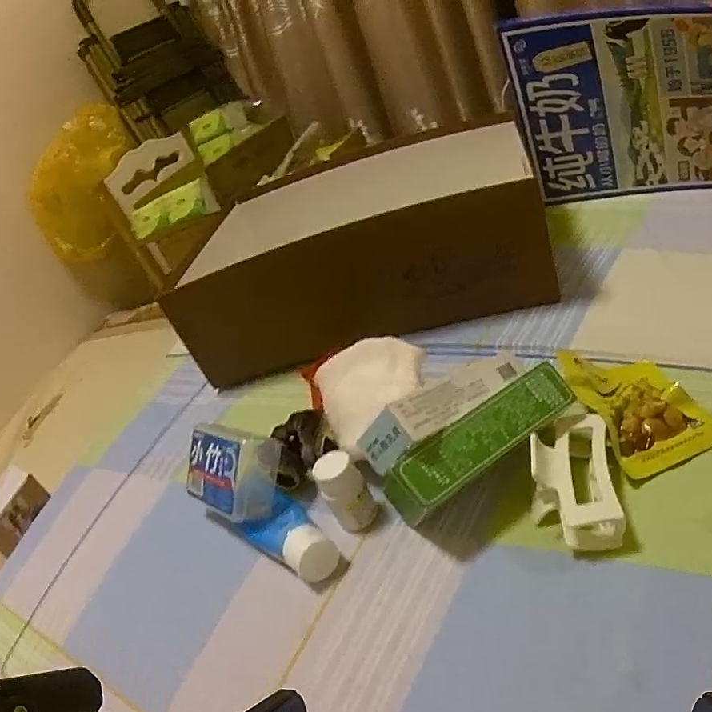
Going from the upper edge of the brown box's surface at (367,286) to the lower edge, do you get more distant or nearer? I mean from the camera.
more distant
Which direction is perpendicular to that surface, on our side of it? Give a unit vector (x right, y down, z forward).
[-0.11, 0.59, -0.80]
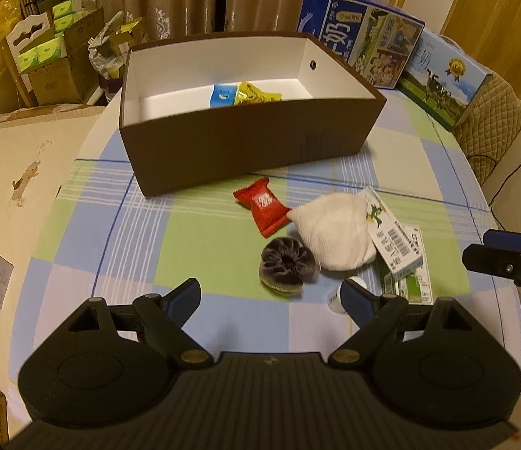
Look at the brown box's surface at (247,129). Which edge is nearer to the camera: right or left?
left
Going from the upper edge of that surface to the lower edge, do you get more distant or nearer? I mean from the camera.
more distant
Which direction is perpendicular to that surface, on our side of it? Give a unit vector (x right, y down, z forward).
[0.34, 0.84, -0.41]
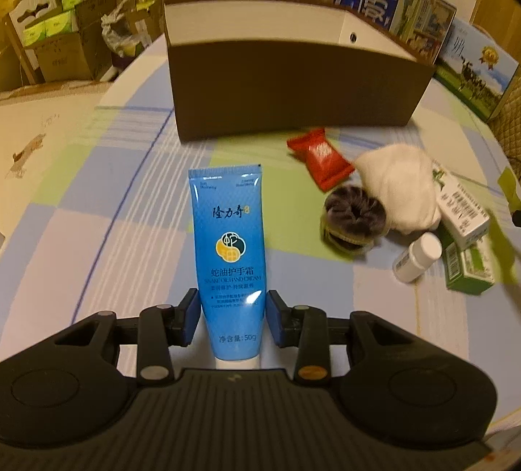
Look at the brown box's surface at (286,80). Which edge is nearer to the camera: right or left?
left
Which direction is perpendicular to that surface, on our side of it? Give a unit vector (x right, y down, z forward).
[0.27, 0.87, -0.41]
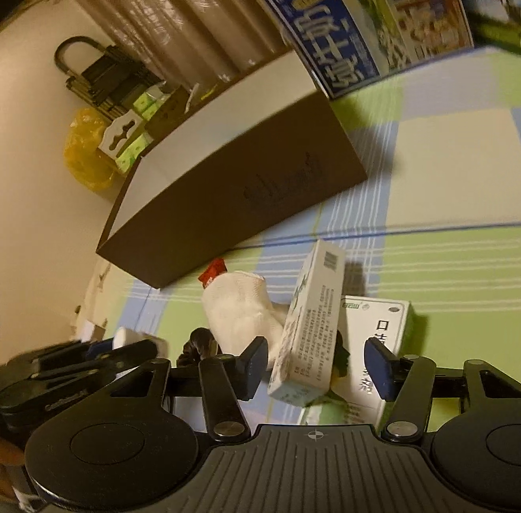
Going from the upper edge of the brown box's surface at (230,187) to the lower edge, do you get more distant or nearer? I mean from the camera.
more distant
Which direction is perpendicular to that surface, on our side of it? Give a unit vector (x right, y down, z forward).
[0.06, 0.78, -0.62]
